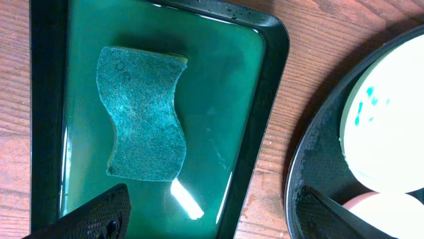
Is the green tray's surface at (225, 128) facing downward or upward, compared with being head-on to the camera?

Down

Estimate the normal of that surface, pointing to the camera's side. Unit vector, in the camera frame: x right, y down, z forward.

(0.16, 0.28, -0.95)

